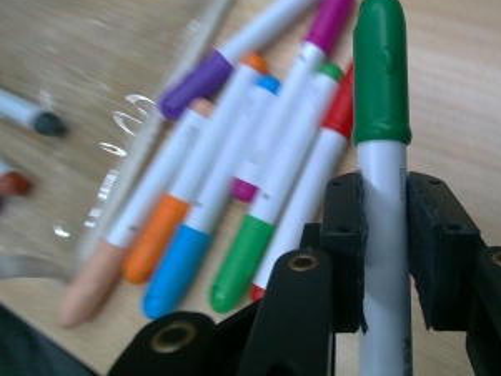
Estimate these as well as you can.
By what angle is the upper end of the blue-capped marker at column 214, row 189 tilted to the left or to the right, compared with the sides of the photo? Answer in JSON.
{"direction": "right", "degrees": 25}
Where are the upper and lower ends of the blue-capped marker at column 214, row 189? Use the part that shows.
column 268, row 75 and column 155, row 318
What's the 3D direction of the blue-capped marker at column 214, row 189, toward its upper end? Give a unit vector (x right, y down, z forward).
[0.40, -0.92, 0.03]
